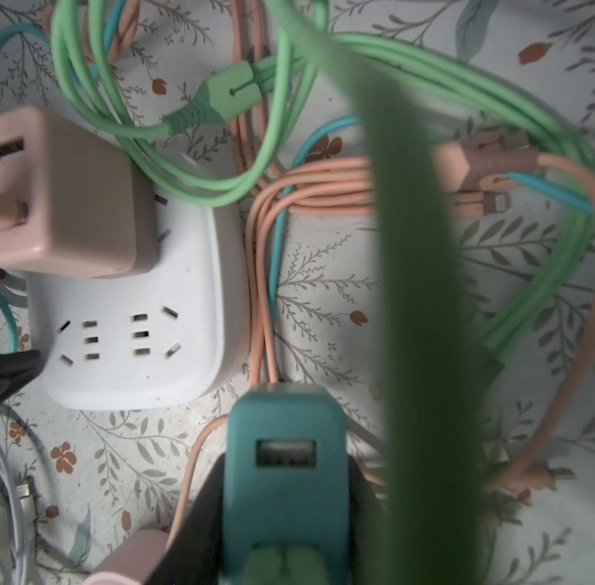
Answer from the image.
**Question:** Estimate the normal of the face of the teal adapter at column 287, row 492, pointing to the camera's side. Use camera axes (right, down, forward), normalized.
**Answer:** [0.00, -0.24, -0.97]

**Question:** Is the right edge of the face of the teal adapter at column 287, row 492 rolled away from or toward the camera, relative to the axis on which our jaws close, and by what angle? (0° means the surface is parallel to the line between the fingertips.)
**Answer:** Toward by 2°

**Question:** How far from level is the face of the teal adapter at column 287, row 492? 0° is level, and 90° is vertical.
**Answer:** 20°

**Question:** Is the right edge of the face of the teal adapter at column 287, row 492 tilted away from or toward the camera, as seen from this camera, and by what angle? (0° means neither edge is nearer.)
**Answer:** Toward by 1°

